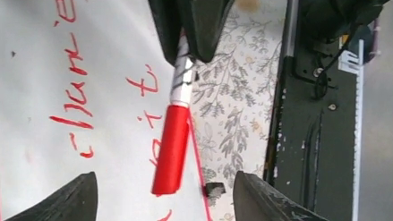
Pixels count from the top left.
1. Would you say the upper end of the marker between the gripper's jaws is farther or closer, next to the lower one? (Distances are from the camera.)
Farther
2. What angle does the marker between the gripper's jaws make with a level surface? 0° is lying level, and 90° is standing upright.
9 deg
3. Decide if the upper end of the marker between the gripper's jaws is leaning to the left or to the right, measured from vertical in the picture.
Right
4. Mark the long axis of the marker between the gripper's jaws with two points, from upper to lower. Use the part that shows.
(x=189, y=34) and (x=166, y=196)
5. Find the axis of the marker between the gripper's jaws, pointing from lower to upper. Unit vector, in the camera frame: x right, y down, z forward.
(0.13, -0.96, 0.23)
